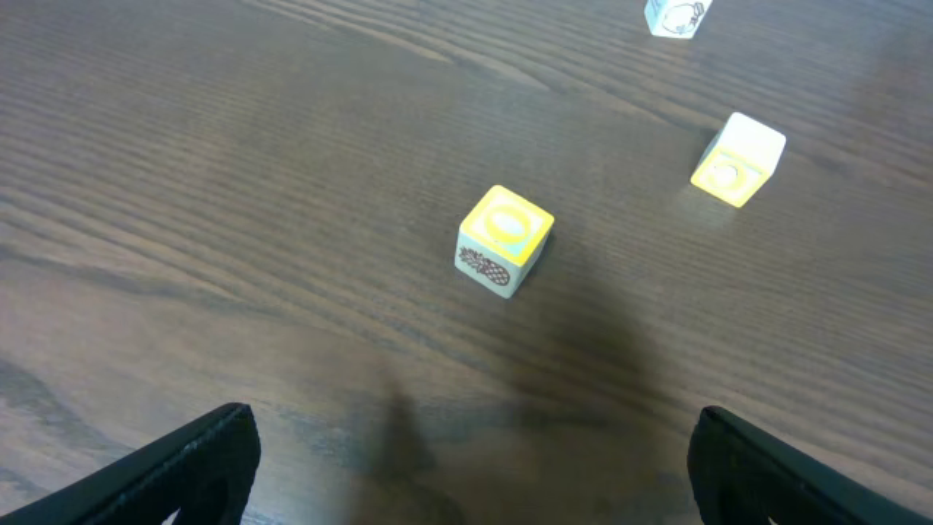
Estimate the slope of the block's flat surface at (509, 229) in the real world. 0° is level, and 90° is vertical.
2°
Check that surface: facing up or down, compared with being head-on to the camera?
Up
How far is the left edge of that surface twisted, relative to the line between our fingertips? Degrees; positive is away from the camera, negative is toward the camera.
-5
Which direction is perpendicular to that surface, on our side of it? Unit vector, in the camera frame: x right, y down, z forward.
(0.09, -0.47, -0.88)
